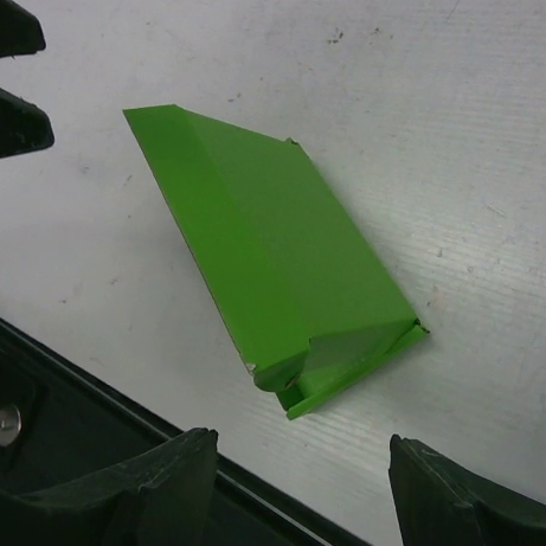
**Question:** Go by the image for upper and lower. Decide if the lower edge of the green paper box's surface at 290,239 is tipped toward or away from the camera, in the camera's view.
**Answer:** toward the camera

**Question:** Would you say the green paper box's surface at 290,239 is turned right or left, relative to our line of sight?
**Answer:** right

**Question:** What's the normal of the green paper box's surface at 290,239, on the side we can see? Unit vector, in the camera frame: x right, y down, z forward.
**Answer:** x=0.57, y=-0.60, z=-0.56

